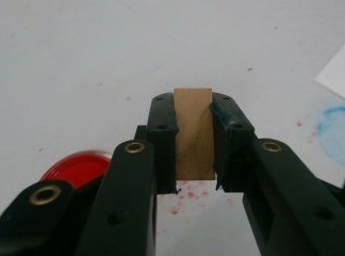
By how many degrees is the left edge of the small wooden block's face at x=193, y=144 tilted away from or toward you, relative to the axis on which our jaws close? toward me by 2°
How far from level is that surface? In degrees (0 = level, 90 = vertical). 20°
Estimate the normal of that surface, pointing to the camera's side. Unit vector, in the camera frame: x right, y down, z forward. x=0.01, y=-0.07, z=-1.00
